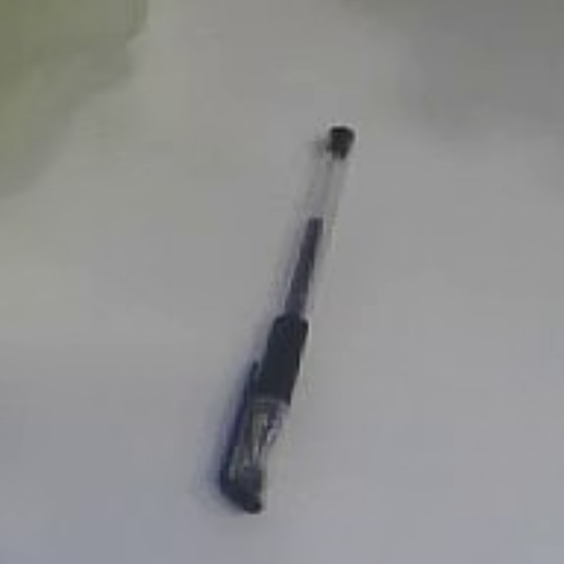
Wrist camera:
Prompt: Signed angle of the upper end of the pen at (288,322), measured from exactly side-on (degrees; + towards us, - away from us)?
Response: -44

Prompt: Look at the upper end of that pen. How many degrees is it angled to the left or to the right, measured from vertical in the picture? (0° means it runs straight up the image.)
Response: to the right by 16°

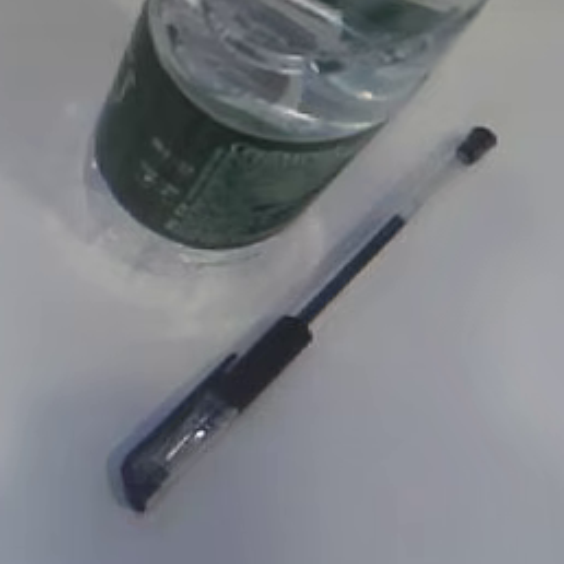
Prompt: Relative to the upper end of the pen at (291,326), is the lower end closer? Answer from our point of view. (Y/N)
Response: Y

